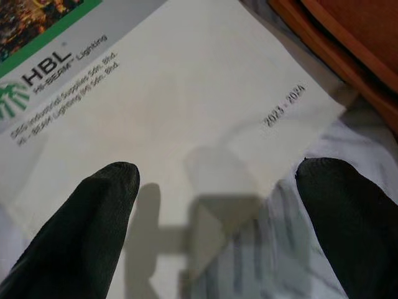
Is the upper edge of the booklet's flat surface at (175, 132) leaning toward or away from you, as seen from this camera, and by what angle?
16° away from me

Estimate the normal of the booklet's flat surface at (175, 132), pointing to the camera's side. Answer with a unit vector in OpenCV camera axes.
[0.03, -0.22, -0.98]

